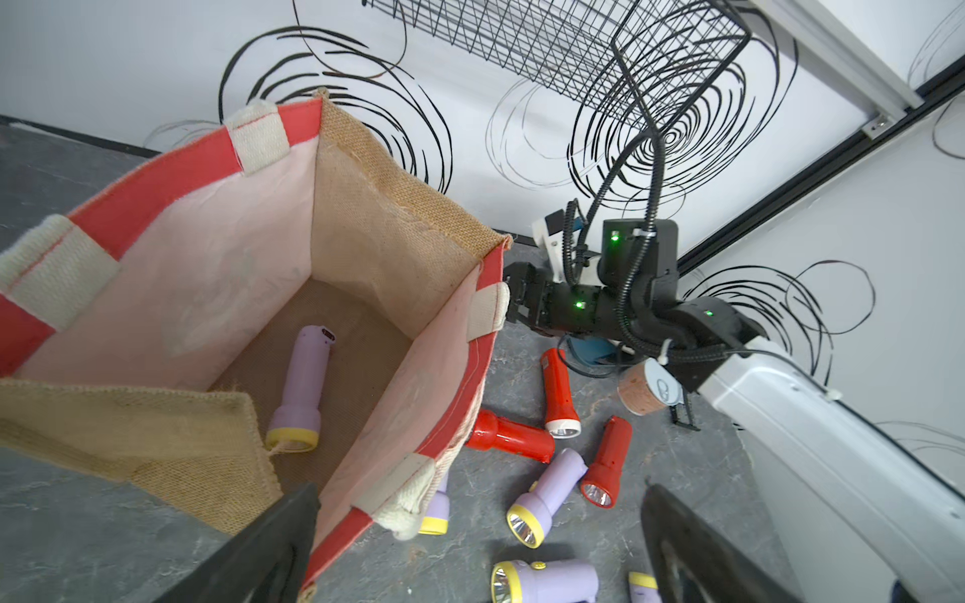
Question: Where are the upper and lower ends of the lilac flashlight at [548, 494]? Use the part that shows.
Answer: [577, 452] and [518, 538]

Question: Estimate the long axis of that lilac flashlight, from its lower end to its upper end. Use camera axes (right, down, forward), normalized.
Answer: x=0.64, y=-0.32, z=0.69

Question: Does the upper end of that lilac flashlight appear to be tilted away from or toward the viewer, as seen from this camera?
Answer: Away

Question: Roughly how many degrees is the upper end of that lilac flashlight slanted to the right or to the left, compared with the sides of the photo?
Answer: 35° right

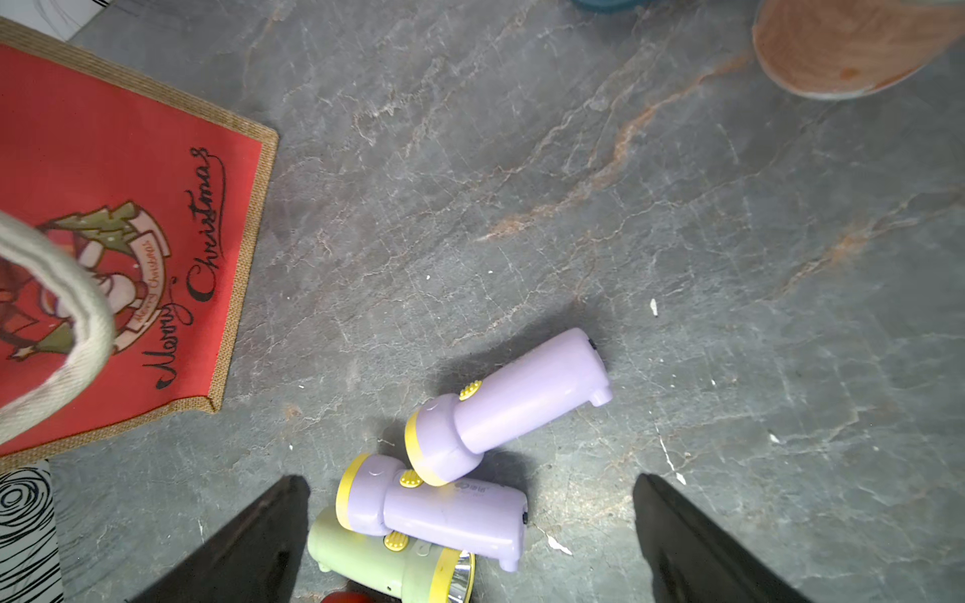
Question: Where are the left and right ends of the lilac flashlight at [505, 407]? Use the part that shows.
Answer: [410, 461] and [598, 354]

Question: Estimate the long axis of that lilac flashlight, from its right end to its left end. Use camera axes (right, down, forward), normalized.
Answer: x=-0.82, y=0.52, z=0.24

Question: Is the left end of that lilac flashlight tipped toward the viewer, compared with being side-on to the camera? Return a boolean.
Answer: False

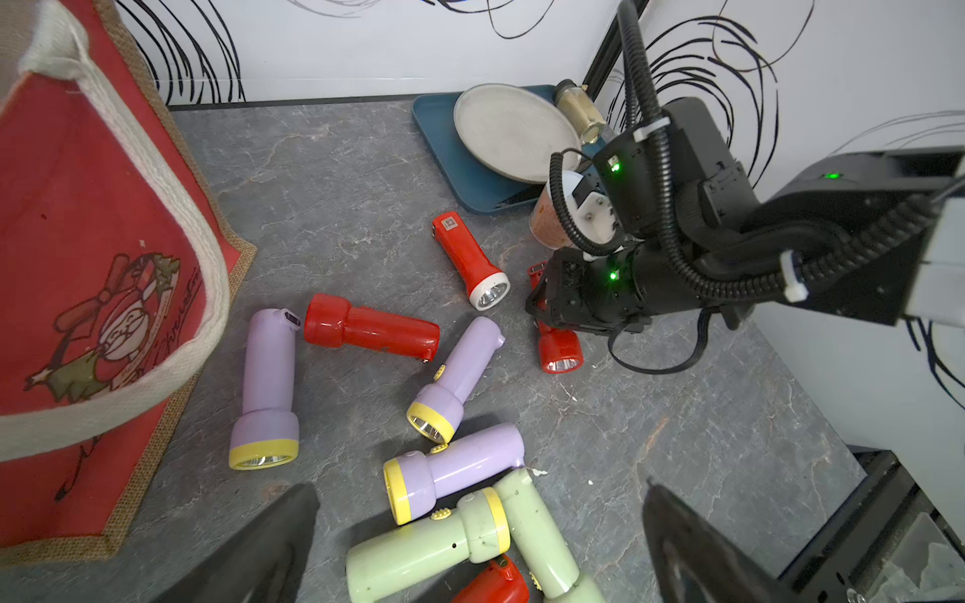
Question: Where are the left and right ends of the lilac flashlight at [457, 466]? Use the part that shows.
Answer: [388, 496] and [521, 437]

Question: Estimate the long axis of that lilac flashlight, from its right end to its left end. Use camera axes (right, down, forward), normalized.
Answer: x=-0.86, y=0.16, z=-0.48

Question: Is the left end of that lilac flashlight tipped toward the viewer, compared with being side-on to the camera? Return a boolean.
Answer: True

